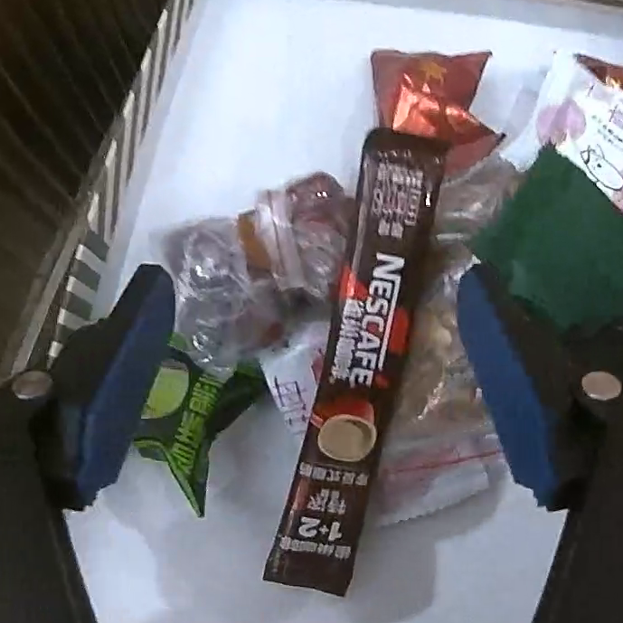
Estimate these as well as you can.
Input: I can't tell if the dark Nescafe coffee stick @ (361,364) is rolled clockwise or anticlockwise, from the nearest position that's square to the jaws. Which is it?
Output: clockwise
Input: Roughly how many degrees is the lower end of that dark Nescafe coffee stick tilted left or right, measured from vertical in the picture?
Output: 14° left
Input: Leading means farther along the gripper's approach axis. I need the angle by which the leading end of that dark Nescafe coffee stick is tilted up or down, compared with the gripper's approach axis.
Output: 59° up
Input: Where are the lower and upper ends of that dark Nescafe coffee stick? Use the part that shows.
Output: (299,588) and (411,134)
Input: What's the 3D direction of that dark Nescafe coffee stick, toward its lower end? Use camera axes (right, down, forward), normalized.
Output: x=-0.23, y=0.97, z=0.06
